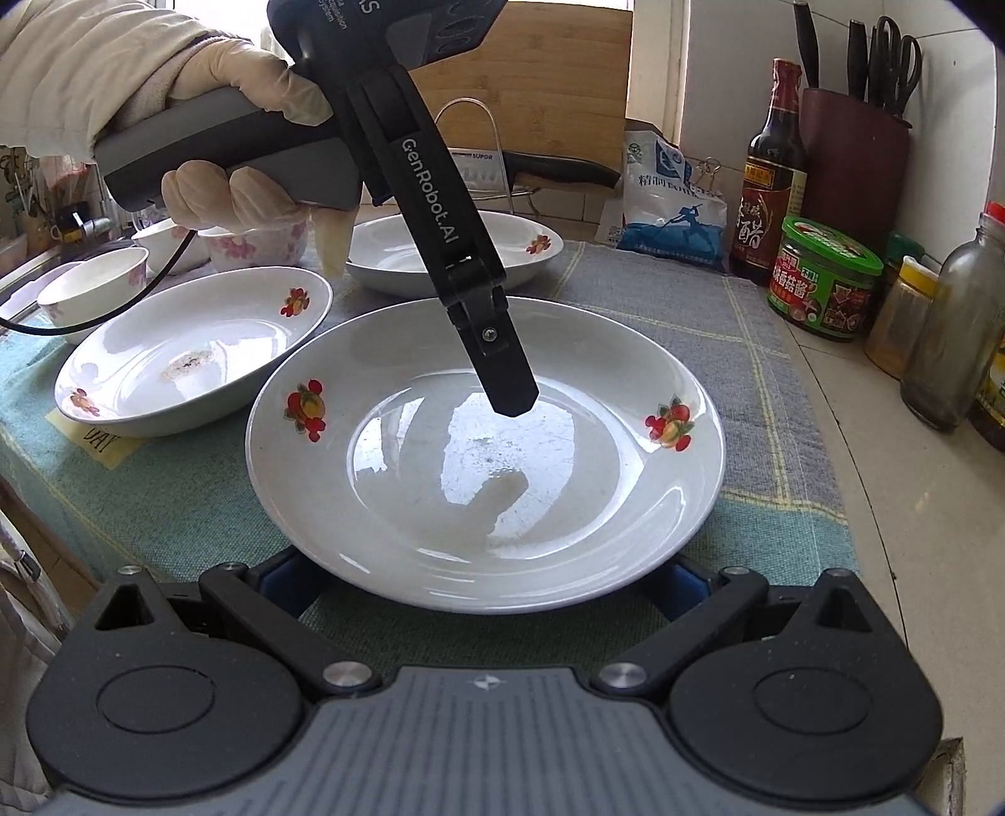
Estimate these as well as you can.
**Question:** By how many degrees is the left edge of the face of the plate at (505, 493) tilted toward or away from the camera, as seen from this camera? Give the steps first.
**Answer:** Normal (right, down, forward): [0.02, -0.86, -0.52]
Result: Toward by 3°.

